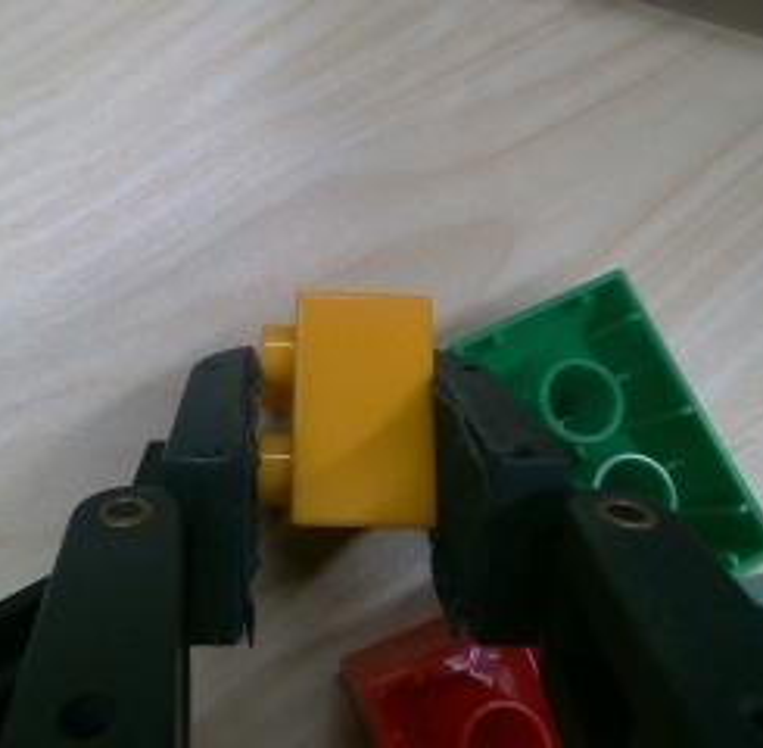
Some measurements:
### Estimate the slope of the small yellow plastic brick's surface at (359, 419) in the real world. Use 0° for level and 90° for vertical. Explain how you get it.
Normal (right, down, forward): [0.17, -0.21, -0.96]
Up: [0.22, -0.22, -0.95]
Result: 3 degrees

